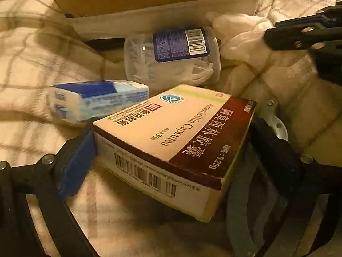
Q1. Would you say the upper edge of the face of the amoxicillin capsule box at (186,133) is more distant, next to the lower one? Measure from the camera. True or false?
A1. True

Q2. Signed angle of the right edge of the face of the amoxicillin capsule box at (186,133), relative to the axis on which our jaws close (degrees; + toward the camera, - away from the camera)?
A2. -3

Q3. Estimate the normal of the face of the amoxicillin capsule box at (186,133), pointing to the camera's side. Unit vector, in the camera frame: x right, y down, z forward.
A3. x=0.04, y=-0.84, z=-0.54

